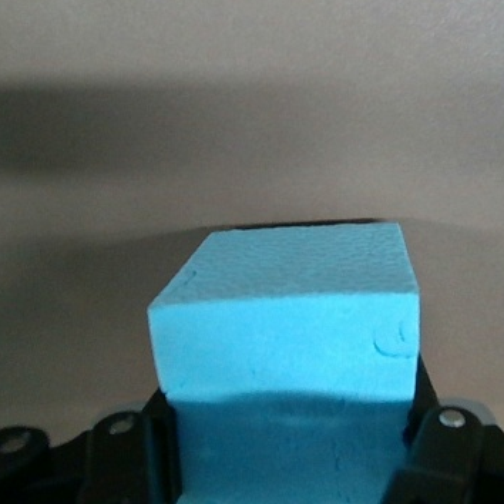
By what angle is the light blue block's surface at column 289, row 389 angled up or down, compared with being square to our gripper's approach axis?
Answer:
down by 2 degrees
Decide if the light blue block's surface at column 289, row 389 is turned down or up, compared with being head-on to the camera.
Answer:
down
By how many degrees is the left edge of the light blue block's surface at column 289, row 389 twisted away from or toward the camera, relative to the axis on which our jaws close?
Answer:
away by 2 degrees
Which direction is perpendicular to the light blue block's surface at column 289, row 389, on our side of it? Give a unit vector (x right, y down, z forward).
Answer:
x=-0.18, y=0.31, z=-0.94
